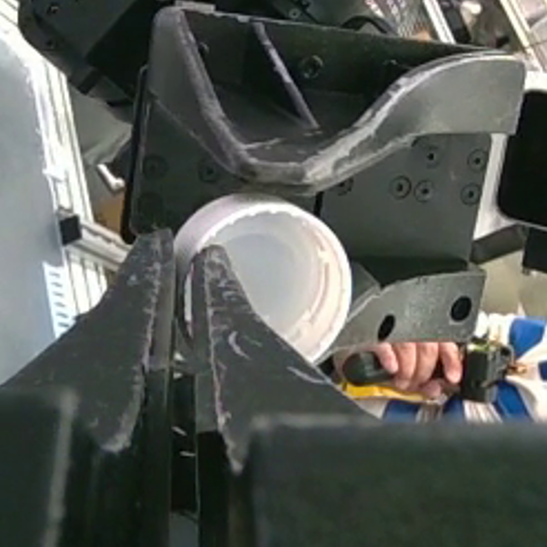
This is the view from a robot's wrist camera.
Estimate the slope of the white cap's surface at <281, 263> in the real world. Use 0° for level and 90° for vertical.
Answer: 55°.
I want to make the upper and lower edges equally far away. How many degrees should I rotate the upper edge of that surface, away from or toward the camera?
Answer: Turn it 1° toward the camera.
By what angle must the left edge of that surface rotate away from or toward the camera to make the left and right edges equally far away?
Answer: Turn it 21° away from the camera.
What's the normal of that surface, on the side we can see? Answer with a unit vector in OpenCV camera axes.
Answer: [0.35, 0.00, -0.94]
